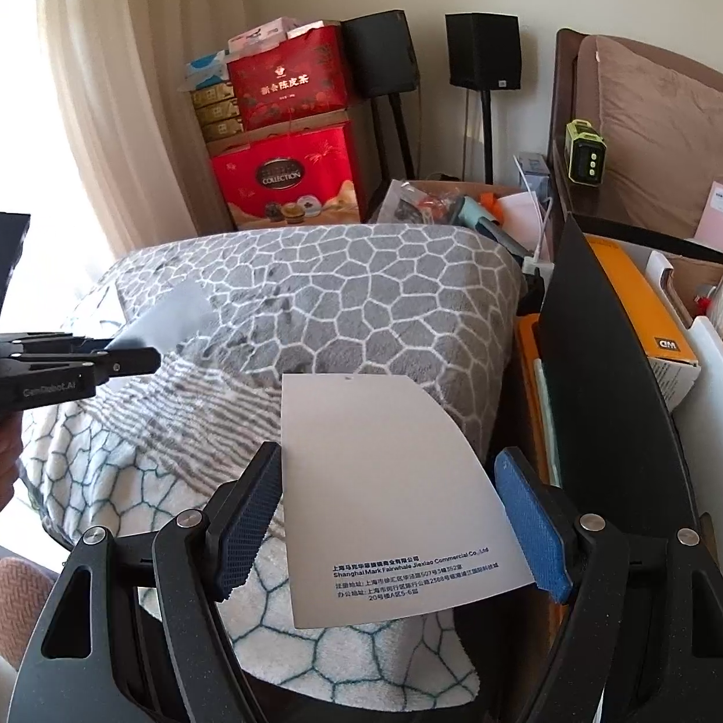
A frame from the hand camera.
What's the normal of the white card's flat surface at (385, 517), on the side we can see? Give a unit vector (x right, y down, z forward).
(0.06, -0.78, -0.62)

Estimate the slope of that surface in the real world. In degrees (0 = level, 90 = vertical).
16 degrees.

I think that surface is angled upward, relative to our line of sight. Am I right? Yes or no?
Yes.

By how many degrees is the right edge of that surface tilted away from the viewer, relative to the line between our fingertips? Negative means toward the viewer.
6

